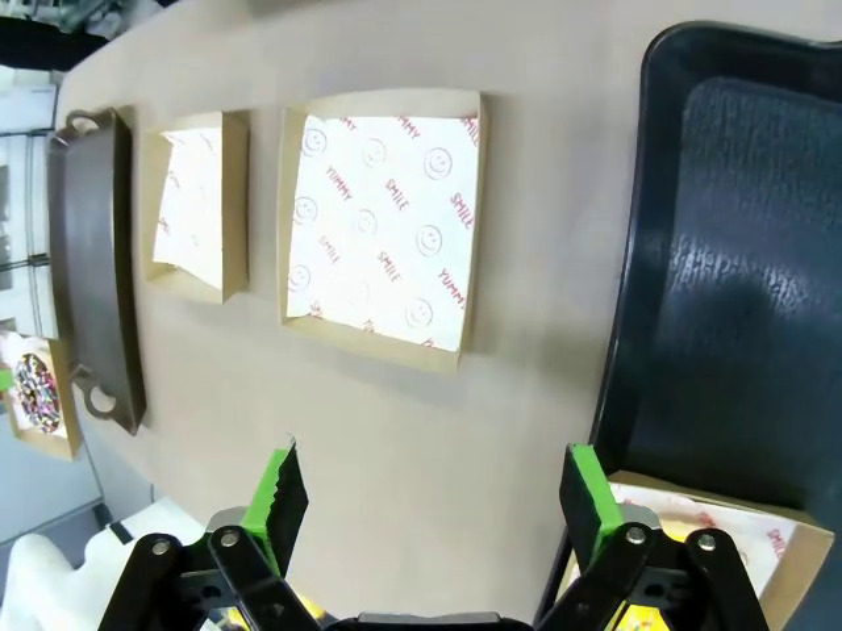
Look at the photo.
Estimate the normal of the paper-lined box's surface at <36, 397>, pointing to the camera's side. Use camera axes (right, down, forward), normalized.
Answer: [-0.15, 0.11, -0.98]
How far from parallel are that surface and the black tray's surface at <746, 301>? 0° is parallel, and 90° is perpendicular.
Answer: 22°
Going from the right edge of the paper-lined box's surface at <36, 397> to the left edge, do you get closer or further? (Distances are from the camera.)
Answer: further
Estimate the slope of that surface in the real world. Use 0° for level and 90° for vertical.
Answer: 23°
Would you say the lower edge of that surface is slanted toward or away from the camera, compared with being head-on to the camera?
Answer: away from the camera
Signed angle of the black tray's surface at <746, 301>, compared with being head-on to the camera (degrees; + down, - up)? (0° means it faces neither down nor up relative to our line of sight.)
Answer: 9
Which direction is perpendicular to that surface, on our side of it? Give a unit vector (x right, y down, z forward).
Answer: [-0.50, 0.19, -0.85]
